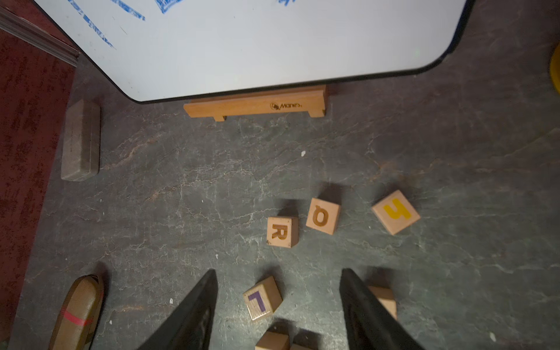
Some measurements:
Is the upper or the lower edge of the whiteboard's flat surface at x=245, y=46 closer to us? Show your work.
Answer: Normal (right, down, forward): [-0.25, 0.83, -0.50]
Result: Upper.
